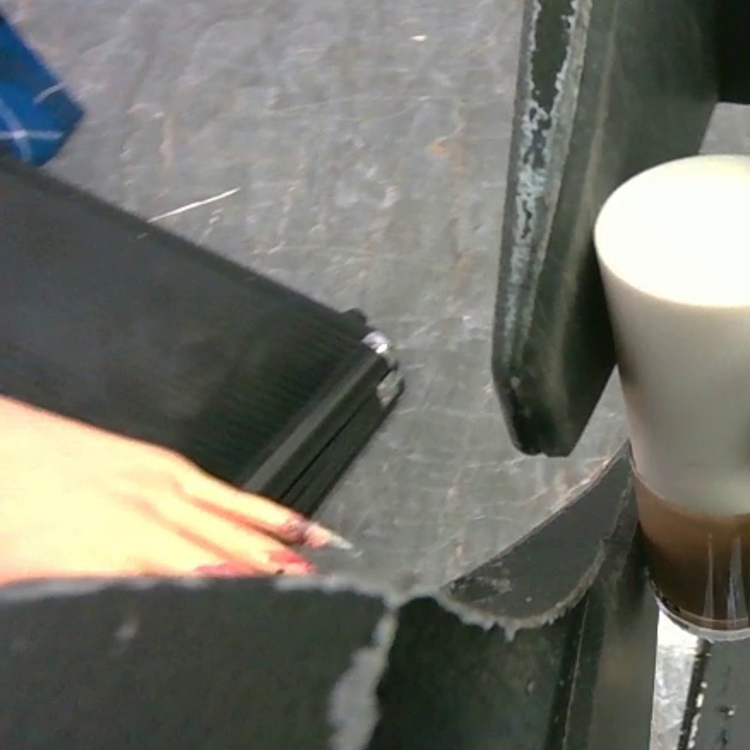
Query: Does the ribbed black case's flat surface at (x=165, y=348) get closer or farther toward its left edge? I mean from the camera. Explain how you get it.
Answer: Normal (right, down, forward): (-0.15, -0.50, -0.85)
Result: farther
